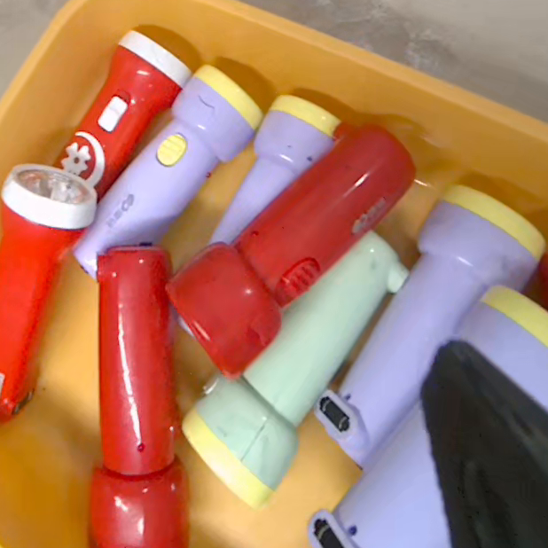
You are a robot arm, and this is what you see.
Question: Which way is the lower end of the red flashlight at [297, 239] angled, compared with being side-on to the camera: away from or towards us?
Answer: towards

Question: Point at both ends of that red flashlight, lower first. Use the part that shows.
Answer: [200, 344] and [393, 135]

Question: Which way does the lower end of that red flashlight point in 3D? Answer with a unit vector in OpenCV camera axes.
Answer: x=-0.70, y=0.68, z=-0.21

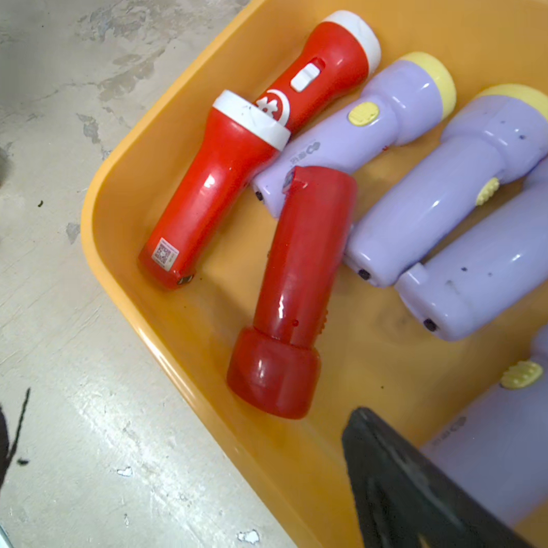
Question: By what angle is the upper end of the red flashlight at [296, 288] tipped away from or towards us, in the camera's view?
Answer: 0 degrees

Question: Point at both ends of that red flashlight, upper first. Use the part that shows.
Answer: [327, 168] and [263, 410]

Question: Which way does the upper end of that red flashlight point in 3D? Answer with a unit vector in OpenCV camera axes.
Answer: x=0.28, y=-0.96, z=0.02

